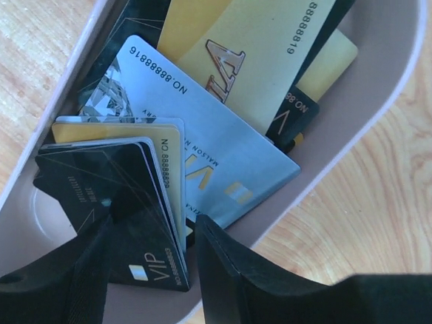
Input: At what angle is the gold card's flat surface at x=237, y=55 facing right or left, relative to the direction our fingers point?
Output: 2 deg right.
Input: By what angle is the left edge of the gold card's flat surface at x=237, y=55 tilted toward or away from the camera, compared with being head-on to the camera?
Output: 13 deg toward the camera.
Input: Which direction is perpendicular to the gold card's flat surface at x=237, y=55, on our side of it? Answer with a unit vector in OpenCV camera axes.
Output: (0.17, 0.41, -0.90)
